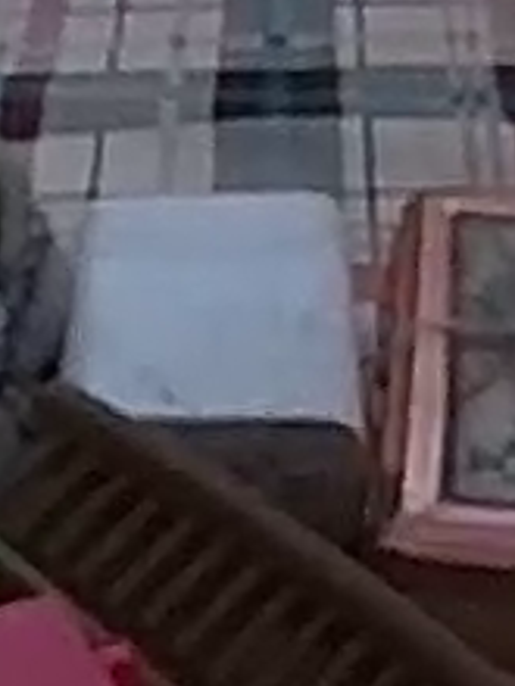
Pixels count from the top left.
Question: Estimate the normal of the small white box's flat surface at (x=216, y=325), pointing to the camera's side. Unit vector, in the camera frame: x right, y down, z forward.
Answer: [0.03, -0.79, -0.61]

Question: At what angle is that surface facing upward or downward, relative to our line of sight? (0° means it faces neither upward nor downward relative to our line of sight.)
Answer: Up by 53°.

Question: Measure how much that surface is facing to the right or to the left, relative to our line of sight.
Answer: Right by 1°.

